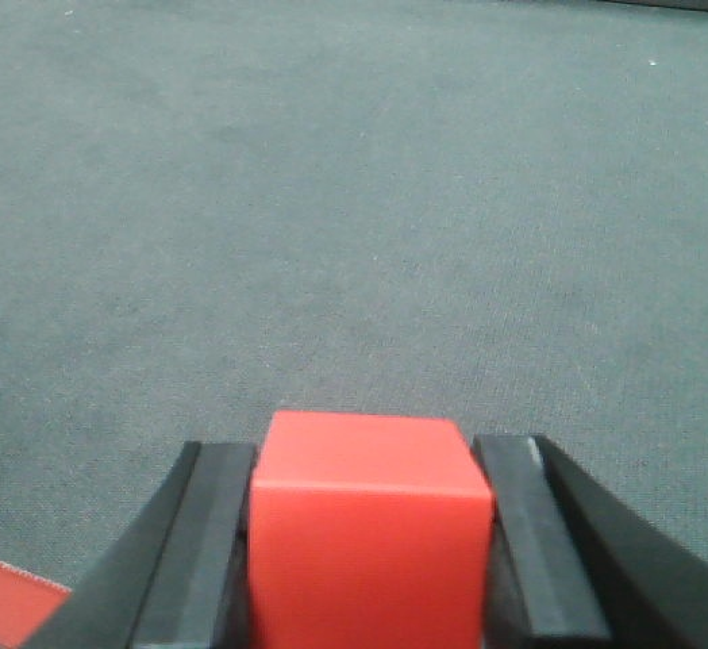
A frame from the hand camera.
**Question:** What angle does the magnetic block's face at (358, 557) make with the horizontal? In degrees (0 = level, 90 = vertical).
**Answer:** 57°

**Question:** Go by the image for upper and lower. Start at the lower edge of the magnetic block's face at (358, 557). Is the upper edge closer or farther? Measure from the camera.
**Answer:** closer

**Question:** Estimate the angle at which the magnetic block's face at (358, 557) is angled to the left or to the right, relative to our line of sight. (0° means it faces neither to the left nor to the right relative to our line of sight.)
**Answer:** 4° to the right

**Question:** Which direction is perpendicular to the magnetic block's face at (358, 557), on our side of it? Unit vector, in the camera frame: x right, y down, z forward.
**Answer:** (0.05, 0.20, -0.98)

